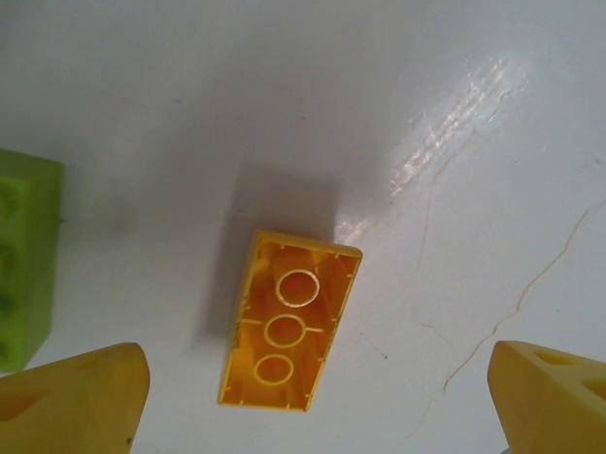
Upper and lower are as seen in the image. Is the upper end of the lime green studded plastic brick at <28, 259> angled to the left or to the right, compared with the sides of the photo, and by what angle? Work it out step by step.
Ends: upper <34, 153>; lower <21, 370>
Result: 3° right
